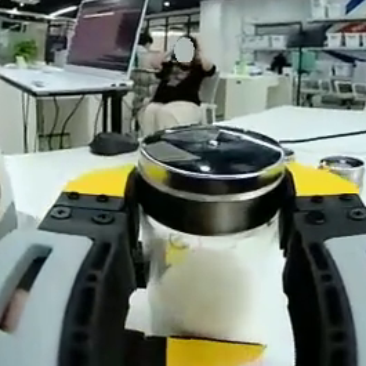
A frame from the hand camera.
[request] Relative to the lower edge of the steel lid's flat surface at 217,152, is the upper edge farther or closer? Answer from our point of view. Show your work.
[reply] Normal (right, down, forward): (0.00, -0.85, -0.53)
Result: farther
